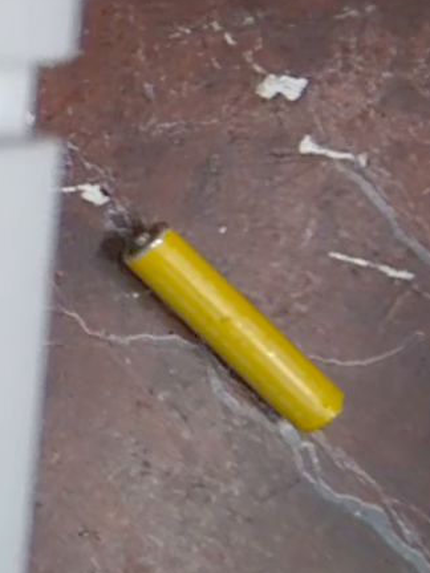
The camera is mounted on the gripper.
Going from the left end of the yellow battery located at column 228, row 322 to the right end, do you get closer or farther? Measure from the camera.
farther
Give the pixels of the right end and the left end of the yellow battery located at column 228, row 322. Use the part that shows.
column 330, row 422 and column 137, row 233
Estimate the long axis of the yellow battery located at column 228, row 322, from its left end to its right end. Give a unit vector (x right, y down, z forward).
x=0.66, y=0.70, z=0.28
